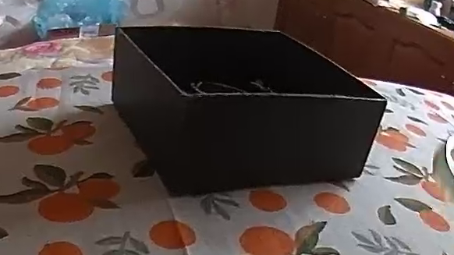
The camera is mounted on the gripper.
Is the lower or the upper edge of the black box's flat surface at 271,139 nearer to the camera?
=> the upper edge
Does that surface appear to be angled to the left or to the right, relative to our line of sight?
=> to the right
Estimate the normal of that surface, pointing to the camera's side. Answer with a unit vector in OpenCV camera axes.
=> x=0.42, y=0.46, z=-0.79
